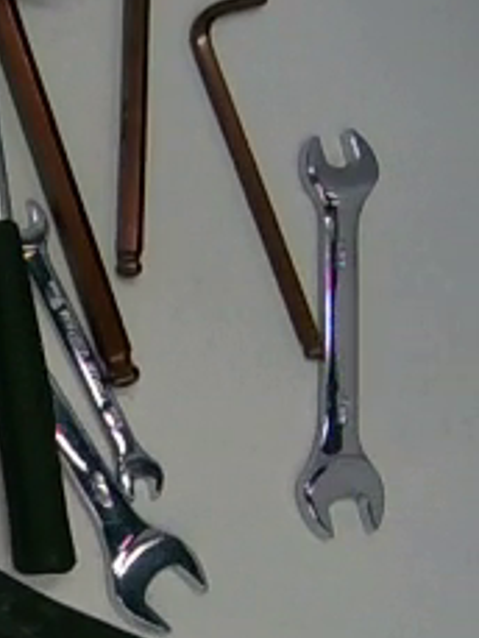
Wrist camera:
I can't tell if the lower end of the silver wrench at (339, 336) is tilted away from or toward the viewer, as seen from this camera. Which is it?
Toward.
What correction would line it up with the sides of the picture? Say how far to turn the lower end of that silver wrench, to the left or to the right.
0°.
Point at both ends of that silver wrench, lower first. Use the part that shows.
(338, 537) and (340, 132)
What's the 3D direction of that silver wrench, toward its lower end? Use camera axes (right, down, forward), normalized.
[0.00, 0.97, -0.23]
